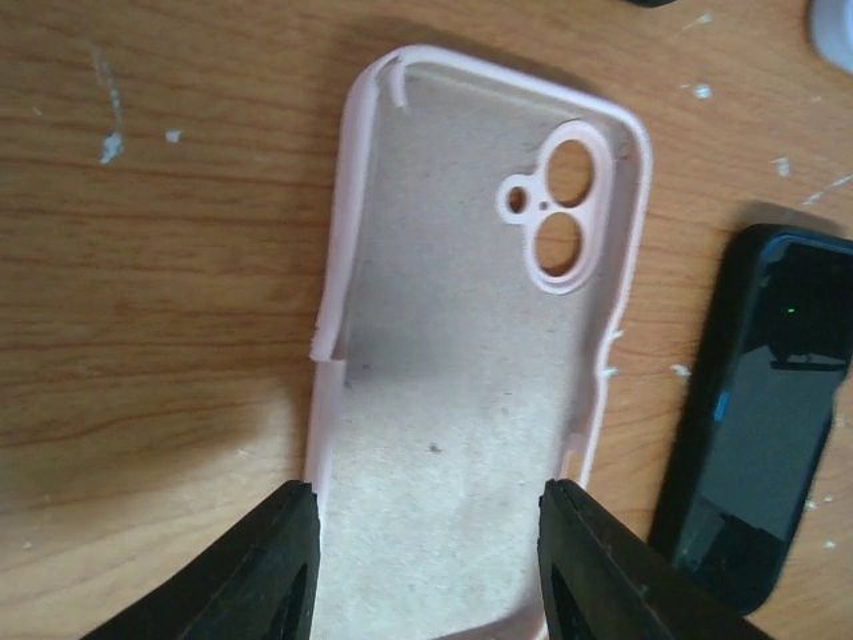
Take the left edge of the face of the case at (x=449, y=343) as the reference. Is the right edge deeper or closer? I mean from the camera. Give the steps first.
Normal (right, down, forward): [0.45, 0.23, -0.87]
Result: deeper
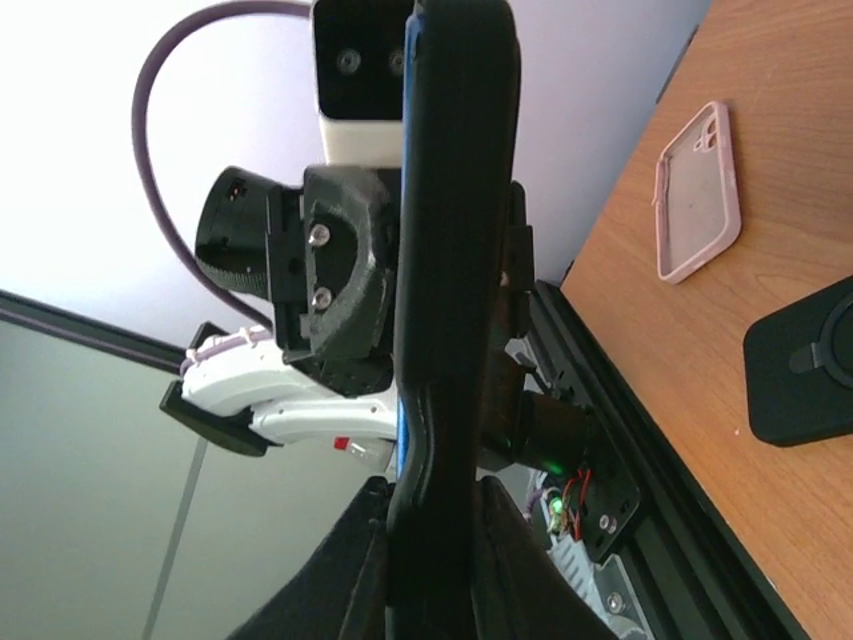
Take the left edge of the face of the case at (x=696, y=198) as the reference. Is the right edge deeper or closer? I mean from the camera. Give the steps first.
Normal (right, down, forward): [-0.94, -0.31, -0.13]
Result: closer
